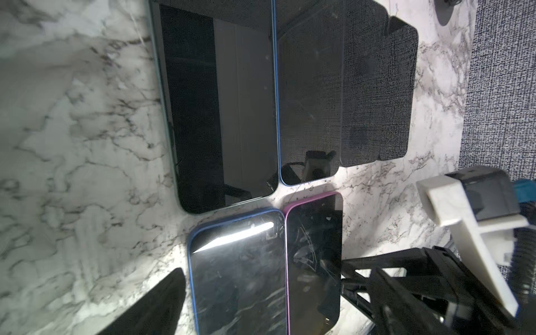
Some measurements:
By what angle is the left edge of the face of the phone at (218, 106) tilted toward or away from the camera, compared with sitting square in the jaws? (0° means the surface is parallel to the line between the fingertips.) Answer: Toward the camera by 33°
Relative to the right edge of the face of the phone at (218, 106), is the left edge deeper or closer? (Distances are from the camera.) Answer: Closer
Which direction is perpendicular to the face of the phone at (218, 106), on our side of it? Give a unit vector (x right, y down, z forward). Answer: (0.52, 0.13, -0.85)
